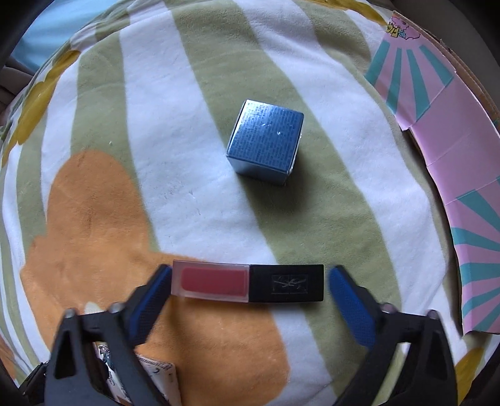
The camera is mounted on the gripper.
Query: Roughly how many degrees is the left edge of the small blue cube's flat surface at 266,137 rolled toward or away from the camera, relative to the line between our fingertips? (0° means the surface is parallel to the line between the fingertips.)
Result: 3° away
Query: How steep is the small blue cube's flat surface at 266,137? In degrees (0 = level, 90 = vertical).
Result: 10°
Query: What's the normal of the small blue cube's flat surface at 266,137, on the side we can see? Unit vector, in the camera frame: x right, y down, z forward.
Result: [-0.05, -0.06, -1.00]
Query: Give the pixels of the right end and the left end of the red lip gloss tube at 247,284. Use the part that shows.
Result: 324,281 and 171,279
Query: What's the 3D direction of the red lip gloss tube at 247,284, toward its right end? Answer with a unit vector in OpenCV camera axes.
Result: [1.00, -0.01, -0.03]
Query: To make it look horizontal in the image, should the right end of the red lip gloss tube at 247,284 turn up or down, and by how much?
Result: Turn it 1° up
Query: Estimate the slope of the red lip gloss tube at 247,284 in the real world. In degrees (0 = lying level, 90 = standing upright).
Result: 2°
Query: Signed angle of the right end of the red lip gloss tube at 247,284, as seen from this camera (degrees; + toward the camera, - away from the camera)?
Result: 3
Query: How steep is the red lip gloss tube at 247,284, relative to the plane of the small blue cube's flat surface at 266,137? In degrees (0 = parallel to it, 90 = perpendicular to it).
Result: 1°
